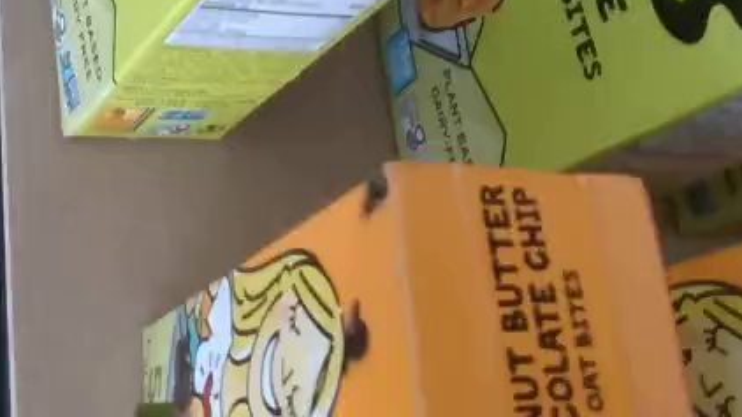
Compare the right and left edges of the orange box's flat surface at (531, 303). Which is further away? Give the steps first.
Normal (right, down, forward): x=0.39, y=-0.27, z=-0.88
Result: The right edge.

